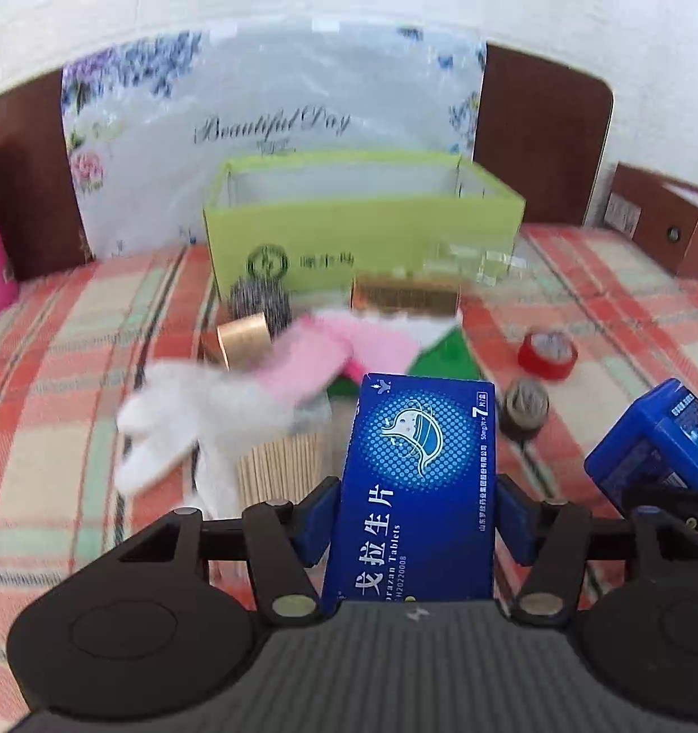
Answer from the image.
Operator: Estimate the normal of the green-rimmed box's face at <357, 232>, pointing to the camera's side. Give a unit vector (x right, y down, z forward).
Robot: (0.17, 0.68, -0.71)
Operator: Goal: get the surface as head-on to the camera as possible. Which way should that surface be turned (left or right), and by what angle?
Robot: turn it 11 degrees left
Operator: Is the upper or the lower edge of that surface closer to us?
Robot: upper
